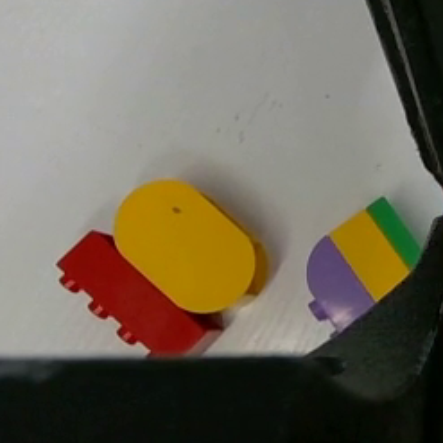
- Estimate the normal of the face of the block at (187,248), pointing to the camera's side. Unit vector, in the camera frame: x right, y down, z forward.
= (-0.23, -0.12, -0.96)
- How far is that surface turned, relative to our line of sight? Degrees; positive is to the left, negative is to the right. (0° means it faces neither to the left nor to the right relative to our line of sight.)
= 16
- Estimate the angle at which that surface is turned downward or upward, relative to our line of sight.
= Up by 5°.
